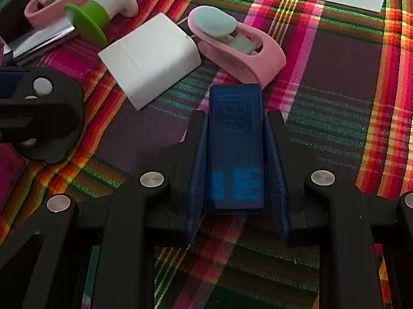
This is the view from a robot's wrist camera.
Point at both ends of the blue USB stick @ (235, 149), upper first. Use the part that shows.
(233, 84) and (238, 213)

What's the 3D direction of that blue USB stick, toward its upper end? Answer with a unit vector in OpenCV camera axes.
[0.00, -0.97, 0.24]

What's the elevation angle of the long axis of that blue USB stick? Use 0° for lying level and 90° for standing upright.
5 degrees

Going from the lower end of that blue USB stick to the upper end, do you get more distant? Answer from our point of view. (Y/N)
Y

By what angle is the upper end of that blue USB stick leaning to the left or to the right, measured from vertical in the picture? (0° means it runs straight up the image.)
to the left by 2 degrees

